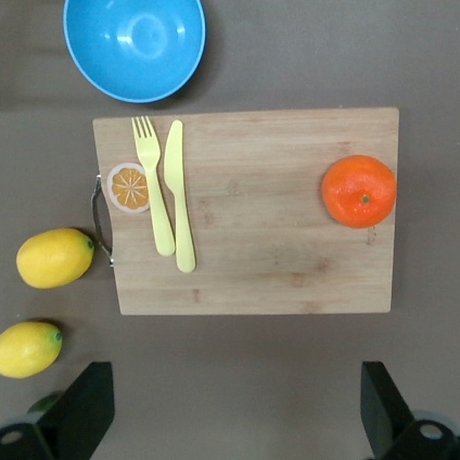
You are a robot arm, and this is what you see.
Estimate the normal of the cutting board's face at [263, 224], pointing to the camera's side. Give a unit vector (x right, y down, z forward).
x=-0.12, y=0.31, z=-0.95

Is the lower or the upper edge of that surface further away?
lower

